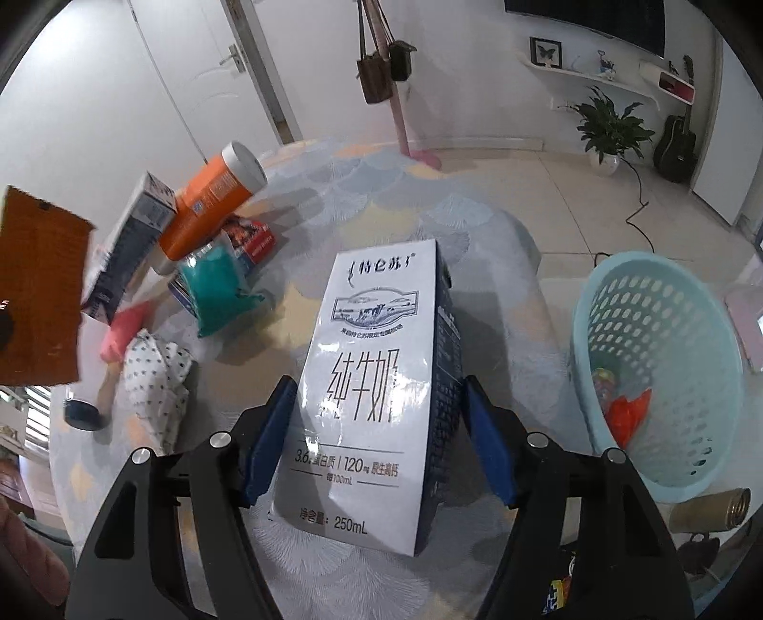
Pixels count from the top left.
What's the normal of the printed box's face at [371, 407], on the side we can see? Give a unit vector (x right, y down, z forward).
x=-0.34, y=-0.51, z=-0.79
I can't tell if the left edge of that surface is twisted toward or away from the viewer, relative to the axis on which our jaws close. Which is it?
away
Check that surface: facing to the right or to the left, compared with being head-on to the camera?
left
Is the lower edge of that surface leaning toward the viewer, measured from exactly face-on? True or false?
true
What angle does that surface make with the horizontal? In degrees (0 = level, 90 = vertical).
10°
